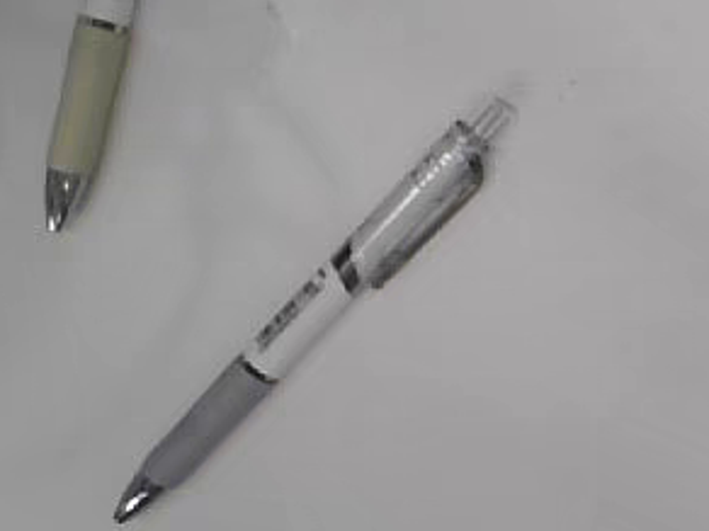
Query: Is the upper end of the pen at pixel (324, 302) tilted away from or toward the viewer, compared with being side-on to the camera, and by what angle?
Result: Toward by 14 degrees
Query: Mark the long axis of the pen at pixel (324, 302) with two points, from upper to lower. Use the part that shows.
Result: (513, 109) and (113, 516)
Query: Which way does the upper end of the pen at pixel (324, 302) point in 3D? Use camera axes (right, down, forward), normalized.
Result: (0.67, -0.72, -0.19)
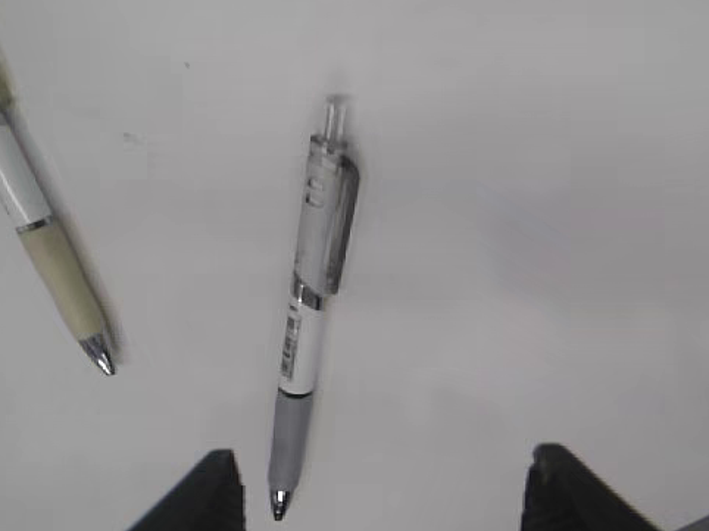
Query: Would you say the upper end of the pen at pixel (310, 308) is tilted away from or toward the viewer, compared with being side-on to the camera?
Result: Toward
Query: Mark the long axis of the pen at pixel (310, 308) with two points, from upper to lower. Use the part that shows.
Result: (342, 98) and (278, 520)
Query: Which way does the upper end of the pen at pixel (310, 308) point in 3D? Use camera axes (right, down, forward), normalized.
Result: (0.16, -0.93, -0.33)
